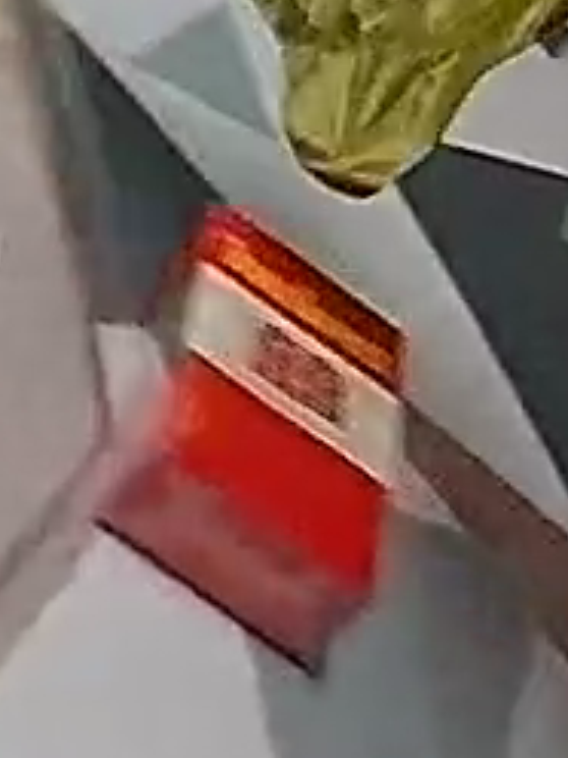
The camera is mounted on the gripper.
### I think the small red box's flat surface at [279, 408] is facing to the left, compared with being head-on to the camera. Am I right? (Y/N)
N

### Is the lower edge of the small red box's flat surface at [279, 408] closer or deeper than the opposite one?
Closer

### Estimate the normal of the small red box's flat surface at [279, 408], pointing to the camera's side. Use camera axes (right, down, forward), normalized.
[0.60, -0.61, -0.52]

